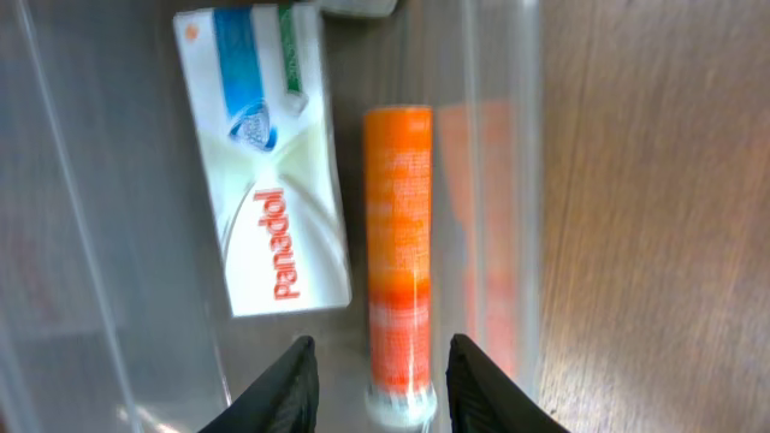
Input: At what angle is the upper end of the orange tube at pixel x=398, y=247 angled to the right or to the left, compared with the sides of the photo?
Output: 1° left
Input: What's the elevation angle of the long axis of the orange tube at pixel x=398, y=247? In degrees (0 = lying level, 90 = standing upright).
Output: 1°
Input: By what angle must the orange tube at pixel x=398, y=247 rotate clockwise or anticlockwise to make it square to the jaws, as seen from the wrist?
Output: turn it 2° clockwise
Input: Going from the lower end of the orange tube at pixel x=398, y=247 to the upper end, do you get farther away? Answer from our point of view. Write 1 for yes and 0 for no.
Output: 0
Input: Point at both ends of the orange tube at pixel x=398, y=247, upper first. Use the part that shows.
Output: x=395, y=106 and x=400, y=395
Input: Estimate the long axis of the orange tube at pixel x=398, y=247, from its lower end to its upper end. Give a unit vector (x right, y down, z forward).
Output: (-0.03, -0.98, -0.21)
